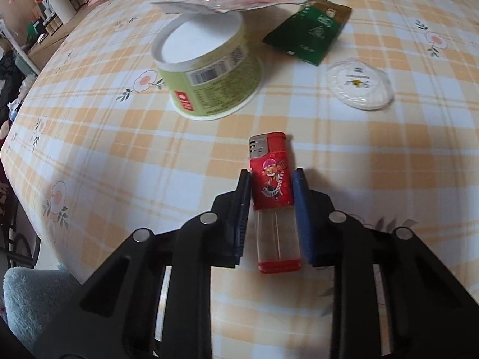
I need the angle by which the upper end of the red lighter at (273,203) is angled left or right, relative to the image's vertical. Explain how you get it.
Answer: Ends: upper (265,133); lower (282,272)
Result: Left by 7°.
